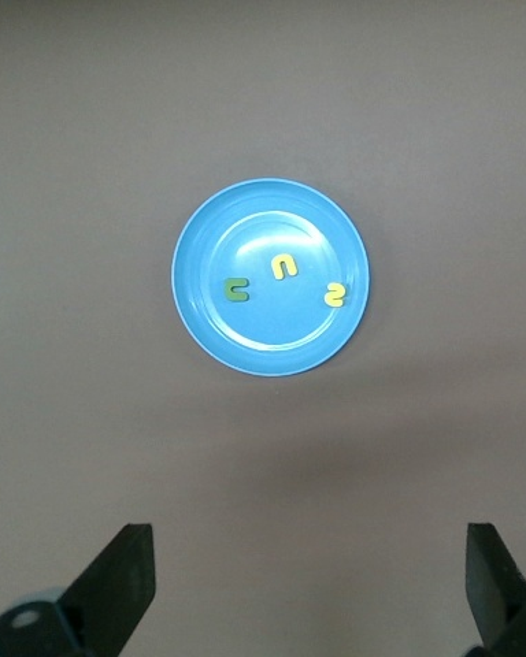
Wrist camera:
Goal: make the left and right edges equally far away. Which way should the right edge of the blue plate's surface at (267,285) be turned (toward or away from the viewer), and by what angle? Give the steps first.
Normal (right, down, forward): x=-0.14, y=0.11, z=-0.98
Result: Turn it away from the viewer by 7°

